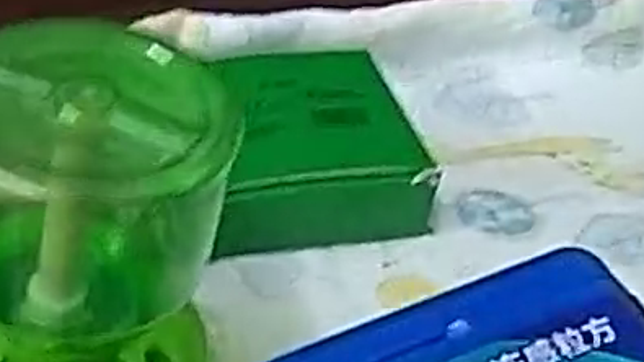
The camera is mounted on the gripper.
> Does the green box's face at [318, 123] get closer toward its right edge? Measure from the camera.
No
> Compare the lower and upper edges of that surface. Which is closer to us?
Lower
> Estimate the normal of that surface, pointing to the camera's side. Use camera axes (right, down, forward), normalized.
(0.10, -0.81, -0.58)
